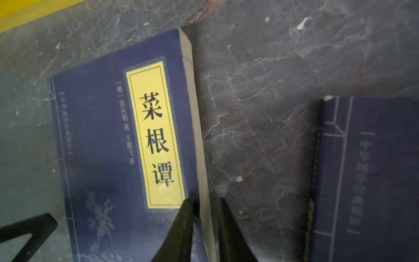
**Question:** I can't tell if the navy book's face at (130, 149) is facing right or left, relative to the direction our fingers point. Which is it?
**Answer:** left

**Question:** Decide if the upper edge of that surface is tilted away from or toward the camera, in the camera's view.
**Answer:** toward the camera

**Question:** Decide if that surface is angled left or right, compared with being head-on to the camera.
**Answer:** left

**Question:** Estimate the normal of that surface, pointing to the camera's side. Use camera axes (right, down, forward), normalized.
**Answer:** (-0.26, 0.10, -0.96)

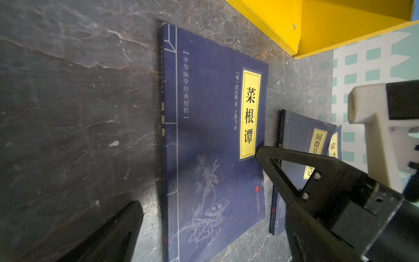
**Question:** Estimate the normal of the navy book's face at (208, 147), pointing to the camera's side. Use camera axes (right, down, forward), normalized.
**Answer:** (0.61, 0.06, -0.79)

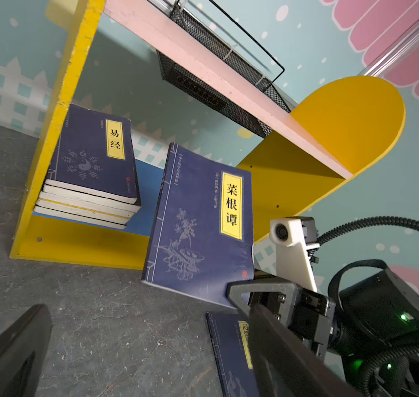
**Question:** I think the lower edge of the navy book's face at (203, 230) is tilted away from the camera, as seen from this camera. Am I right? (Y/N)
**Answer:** N

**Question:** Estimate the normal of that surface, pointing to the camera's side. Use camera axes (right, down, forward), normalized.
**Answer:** (0.50, -0.44, -0.75)

